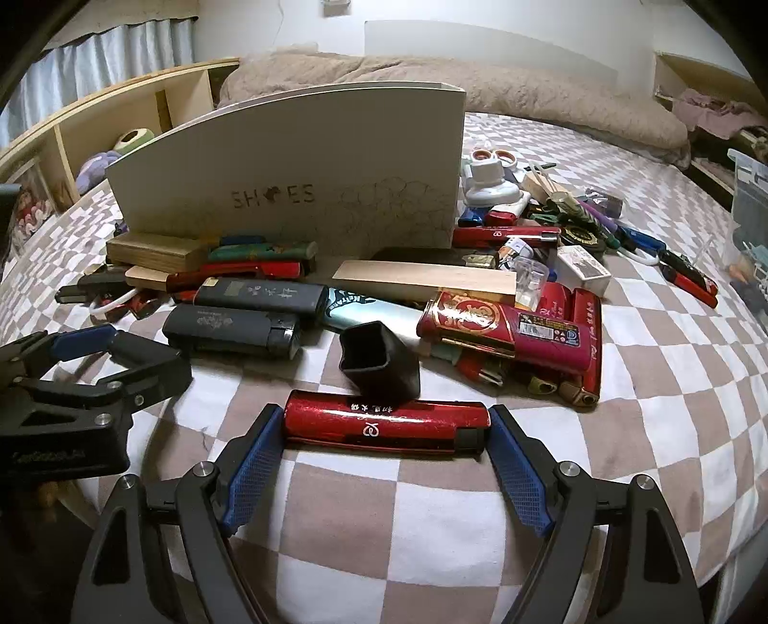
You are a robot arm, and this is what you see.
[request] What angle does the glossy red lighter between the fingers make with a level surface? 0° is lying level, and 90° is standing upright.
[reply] 2°
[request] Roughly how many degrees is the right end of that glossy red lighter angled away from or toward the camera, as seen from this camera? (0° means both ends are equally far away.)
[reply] toward the camera by 4°
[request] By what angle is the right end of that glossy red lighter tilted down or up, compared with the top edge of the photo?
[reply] down by 5°
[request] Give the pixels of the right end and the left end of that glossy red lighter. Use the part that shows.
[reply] 489,431 and 284,414
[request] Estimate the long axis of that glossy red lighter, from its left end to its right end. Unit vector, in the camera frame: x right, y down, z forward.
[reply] [0.99, 0.05, -0.09]
